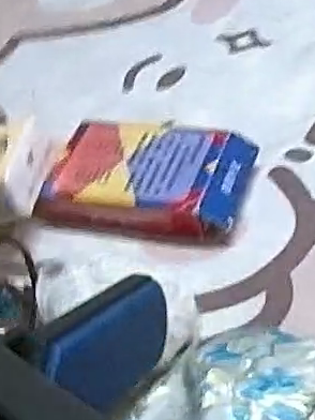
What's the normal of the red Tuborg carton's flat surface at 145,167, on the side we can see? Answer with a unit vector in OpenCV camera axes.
(-0.24, -0.69, -0.69)
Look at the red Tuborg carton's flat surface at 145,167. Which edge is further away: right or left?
The left edge
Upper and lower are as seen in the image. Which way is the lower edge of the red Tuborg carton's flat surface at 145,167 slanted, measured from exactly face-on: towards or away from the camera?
Towards
